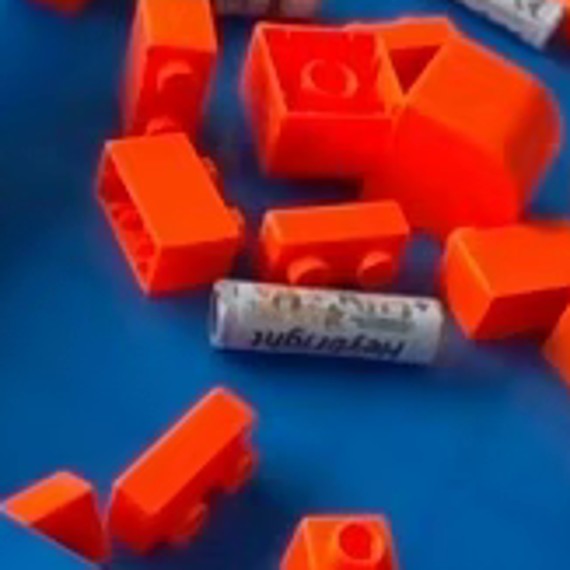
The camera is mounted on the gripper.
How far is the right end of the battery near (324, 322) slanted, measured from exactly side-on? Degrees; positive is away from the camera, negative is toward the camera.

17

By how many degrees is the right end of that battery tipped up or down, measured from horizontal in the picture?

5 degrees down.

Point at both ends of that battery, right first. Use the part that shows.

(440, 332) and (210, 313)

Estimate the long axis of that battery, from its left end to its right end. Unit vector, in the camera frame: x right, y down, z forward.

[0.96, 0.09, 0.27]

